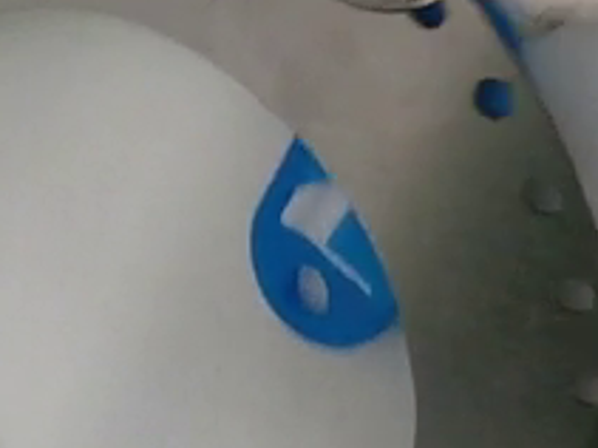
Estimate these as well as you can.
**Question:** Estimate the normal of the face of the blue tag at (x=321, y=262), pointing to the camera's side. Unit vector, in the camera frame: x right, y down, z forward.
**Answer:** x=-0.53, y=0.23, z=-0.81

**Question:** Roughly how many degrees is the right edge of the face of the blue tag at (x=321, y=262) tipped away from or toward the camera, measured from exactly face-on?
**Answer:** Toward by 32°

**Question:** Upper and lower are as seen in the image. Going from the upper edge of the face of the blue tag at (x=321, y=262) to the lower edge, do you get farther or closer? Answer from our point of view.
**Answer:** Farther

